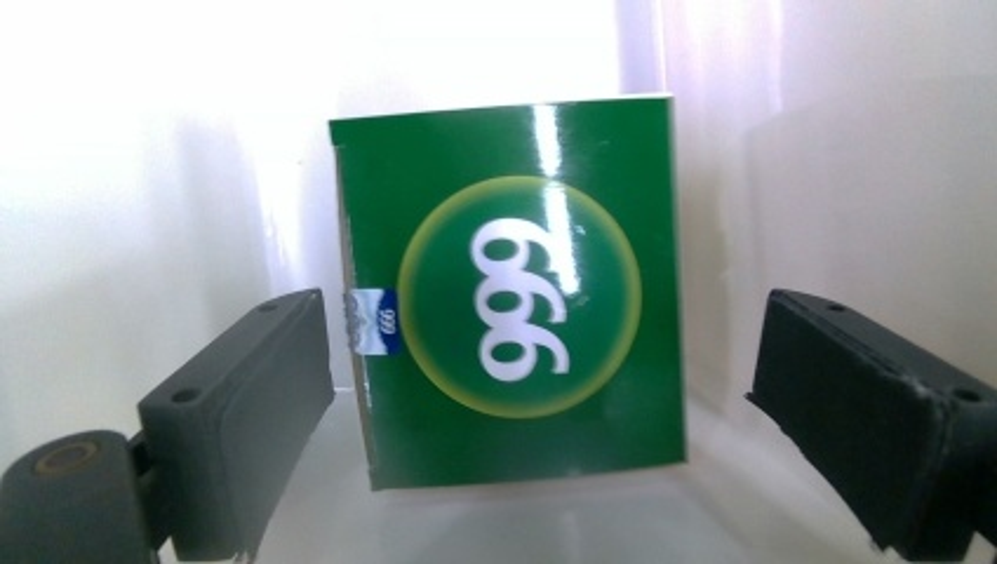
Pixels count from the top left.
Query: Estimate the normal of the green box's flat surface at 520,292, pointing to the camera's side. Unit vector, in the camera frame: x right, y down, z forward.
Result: (0.02, 0.12, -0.99)
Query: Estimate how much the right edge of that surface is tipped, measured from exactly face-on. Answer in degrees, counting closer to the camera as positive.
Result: -4
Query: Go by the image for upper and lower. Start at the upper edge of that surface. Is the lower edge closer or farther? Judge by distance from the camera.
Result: farther
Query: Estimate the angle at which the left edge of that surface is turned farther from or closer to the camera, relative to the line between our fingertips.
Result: 1° closer
